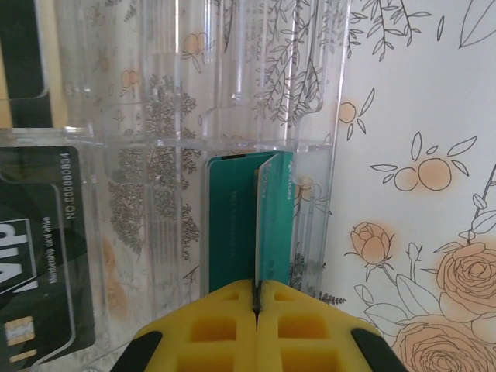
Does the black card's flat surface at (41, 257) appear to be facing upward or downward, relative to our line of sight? Downward.
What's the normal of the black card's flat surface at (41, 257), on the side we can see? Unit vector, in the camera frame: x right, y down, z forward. (0.56, 0.21, -0.80)
